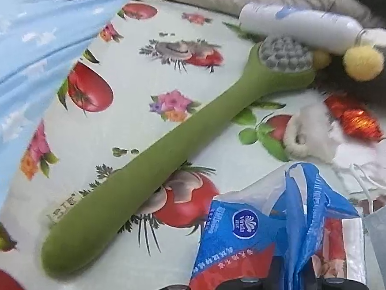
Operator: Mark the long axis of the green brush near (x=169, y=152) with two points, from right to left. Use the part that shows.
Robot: (x=306, y=45) and (x=47, y=274)
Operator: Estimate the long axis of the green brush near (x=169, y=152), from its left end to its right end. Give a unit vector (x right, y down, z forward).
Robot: (0.57, -0.50, 0.65)
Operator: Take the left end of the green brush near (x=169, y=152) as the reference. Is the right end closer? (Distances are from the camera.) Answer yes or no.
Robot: No.
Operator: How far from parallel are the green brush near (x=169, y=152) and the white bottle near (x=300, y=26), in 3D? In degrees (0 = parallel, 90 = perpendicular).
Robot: 76°.
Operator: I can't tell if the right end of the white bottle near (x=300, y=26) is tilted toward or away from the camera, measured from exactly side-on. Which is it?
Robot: Toward.
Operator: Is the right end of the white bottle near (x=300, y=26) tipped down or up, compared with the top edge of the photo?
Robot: Down.
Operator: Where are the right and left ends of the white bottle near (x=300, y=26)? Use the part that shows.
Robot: (x=360, y=41) and (x=239, y=14)
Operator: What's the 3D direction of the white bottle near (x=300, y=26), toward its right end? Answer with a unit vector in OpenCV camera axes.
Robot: (0.65, 0.36, -0.67)
